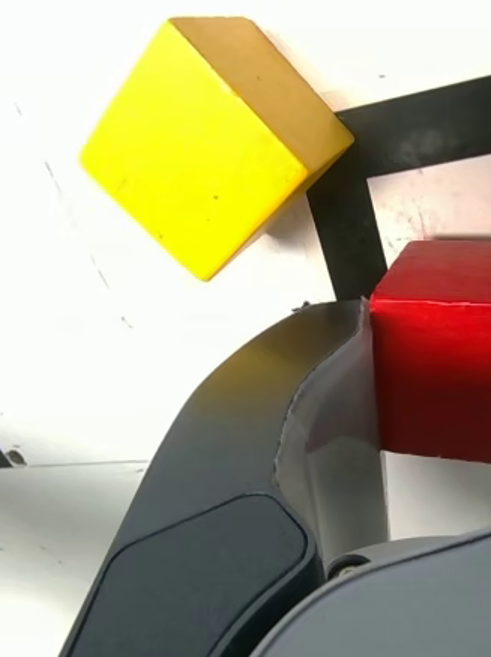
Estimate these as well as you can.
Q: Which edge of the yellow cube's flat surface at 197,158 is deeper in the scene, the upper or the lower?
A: Lower.
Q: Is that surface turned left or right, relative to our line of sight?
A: Left.
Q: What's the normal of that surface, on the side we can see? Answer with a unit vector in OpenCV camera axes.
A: x=-0.37, y=0.44, z=-0.82
